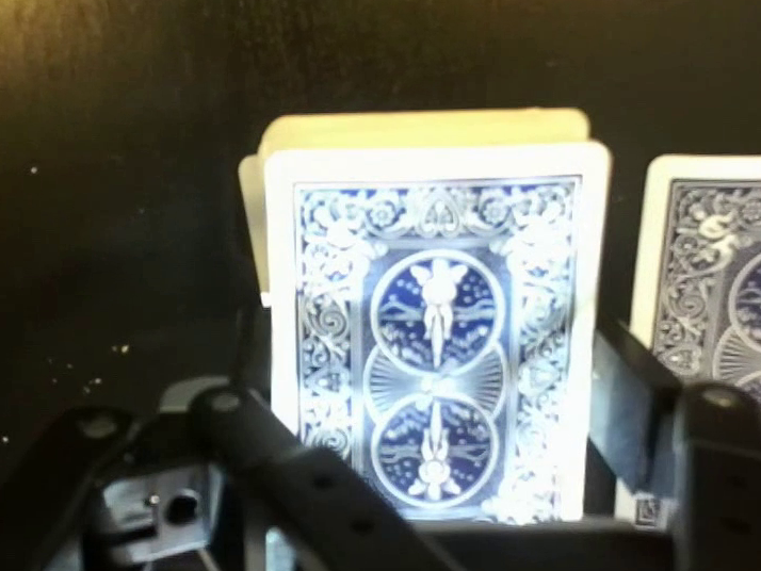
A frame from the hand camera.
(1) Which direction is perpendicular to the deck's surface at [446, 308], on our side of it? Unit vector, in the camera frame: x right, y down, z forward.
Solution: x=0.04, y=0.26, z=-0.97
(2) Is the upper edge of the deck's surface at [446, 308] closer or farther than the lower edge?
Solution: Closer
